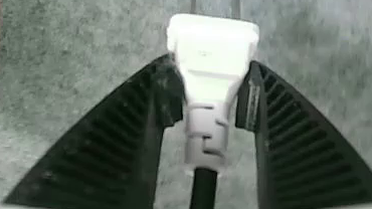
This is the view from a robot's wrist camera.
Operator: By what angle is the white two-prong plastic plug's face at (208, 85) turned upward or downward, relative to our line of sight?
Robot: 11 degrees down
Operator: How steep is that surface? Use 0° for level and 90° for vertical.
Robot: 28 degrees
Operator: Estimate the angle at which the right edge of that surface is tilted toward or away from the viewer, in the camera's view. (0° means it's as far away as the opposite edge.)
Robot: 4 degrees toward
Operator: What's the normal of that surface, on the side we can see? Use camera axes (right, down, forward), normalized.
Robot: [-0.11, 0.23, -0.97]
